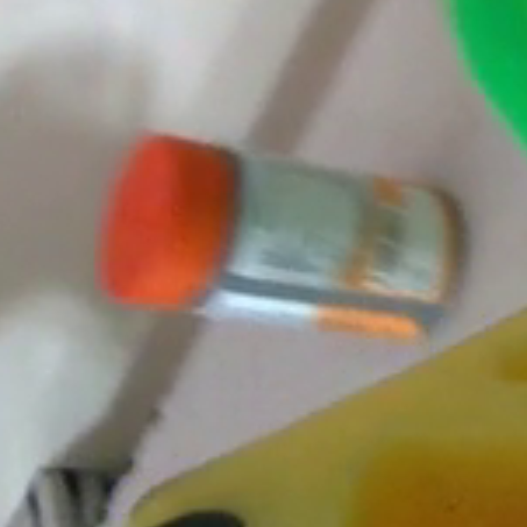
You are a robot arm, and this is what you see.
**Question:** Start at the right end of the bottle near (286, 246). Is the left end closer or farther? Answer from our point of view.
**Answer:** Closer.

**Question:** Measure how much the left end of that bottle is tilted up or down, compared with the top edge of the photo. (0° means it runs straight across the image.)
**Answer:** 8 degrees up.

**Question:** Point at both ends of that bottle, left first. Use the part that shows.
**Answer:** (106, 221) and (458, 269)

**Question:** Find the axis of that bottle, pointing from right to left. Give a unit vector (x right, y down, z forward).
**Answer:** x=-0.89, y=-0.14, z=-0.43

